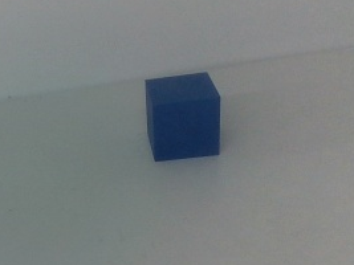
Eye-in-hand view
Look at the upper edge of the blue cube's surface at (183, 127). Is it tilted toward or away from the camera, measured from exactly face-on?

Toward

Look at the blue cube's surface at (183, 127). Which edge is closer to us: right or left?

The left edge

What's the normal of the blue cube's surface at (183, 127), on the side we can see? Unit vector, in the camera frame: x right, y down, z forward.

x=0.12, y=0.59, z=-0.80

